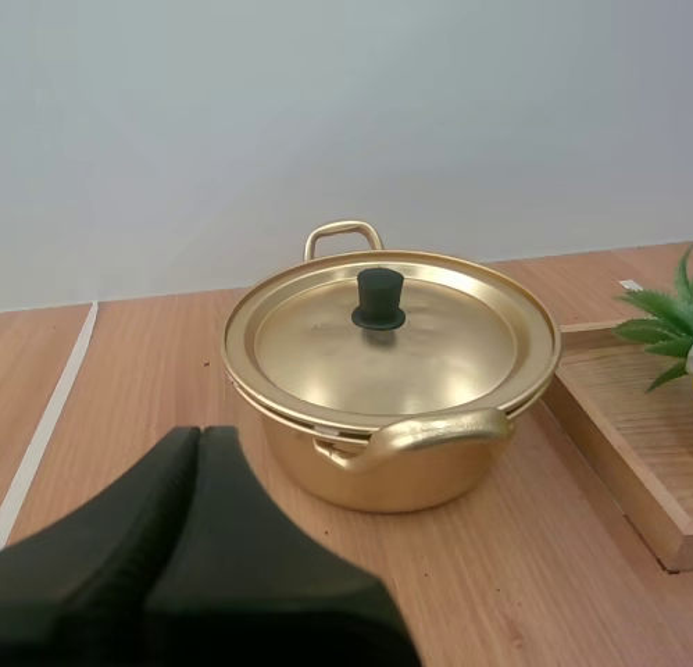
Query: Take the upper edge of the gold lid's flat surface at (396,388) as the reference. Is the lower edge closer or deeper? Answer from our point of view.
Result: Closer.
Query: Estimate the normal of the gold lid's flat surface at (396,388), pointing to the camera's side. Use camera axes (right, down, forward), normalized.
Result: [-0.04, -0.84, -0.54]
